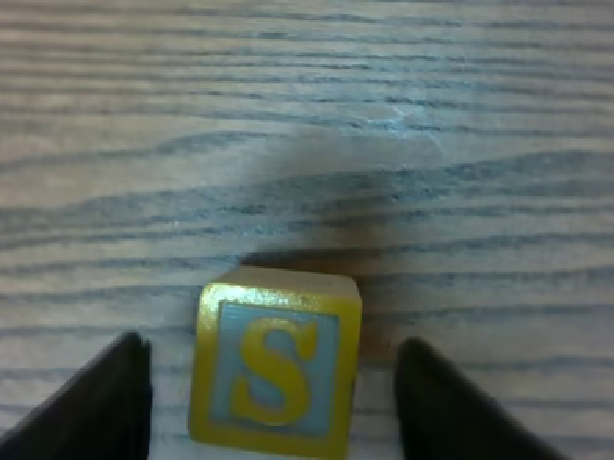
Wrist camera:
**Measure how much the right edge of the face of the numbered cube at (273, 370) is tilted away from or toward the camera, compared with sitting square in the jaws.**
6 degrees toward the camera

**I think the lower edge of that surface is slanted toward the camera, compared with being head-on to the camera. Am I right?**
no

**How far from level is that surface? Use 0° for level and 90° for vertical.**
5 degrees

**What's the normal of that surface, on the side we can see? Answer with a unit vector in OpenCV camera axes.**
(-0.06, 0.11, -0.99)

